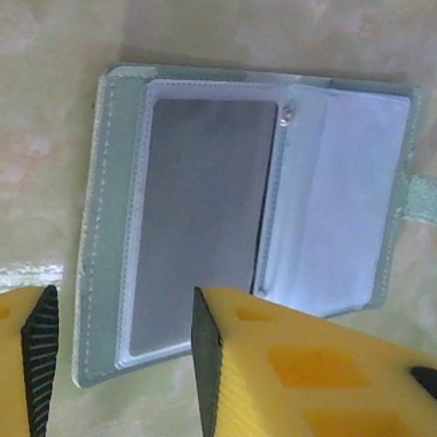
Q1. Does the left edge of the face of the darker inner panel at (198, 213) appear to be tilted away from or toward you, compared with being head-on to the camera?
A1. toward

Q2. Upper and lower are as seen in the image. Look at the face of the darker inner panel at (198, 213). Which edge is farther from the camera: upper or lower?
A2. lower

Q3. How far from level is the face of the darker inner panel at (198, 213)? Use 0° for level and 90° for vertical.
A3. 1 deg

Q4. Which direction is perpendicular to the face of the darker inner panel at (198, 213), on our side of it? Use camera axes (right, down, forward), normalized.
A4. x=0.62, y=0.32, z=-0.72

